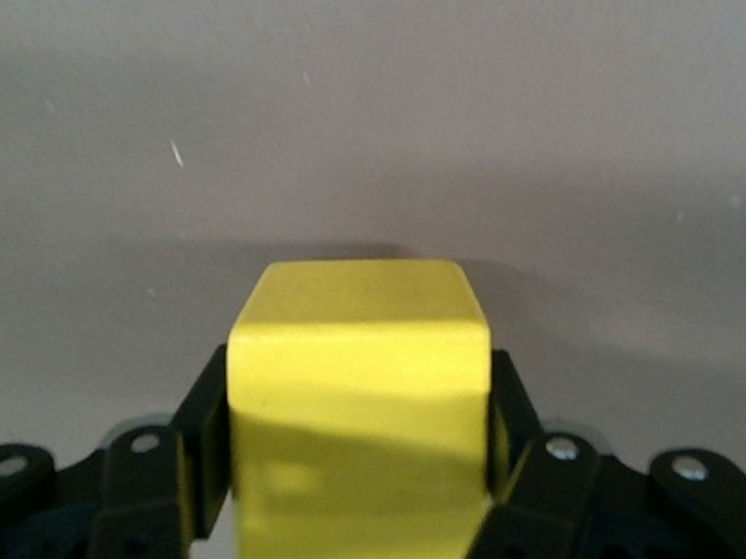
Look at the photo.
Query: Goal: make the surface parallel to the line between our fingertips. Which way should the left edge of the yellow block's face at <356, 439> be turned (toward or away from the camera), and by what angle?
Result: Turn it 3 degrees away from the camera.
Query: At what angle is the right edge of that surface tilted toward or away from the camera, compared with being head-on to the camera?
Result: 1 degree toward.
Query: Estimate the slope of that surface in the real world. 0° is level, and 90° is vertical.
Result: 10 degrees.
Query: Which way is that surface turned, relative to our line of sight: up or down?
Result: Down.
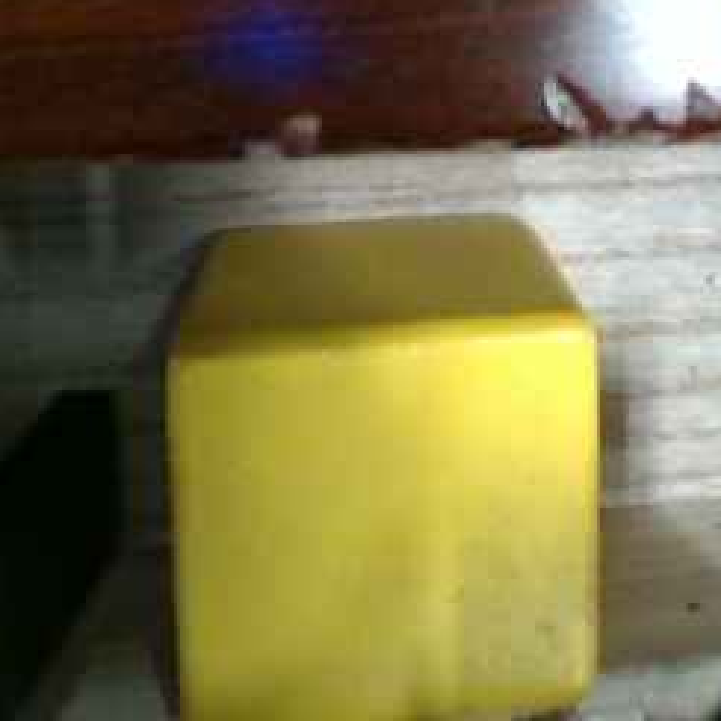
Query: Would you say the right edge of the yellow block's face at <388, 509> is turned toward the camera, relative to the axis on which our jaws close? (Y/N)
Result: N
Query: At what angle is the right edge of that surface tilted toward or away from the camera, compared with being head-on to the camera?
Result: 5 degrees away.
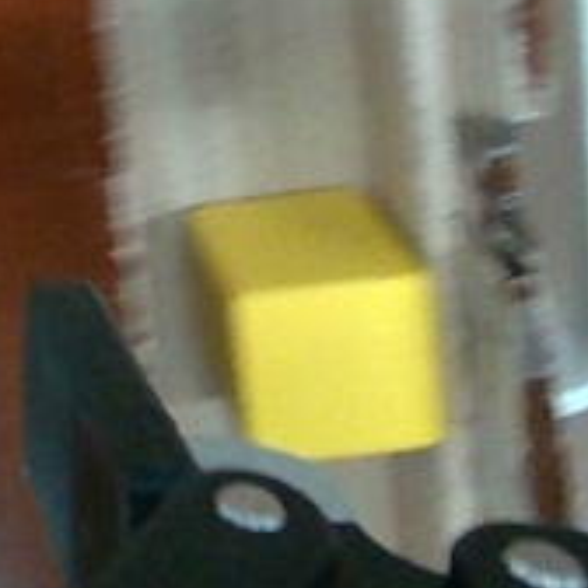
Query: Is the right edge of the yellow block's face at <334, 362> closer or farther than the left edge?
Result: Farther.
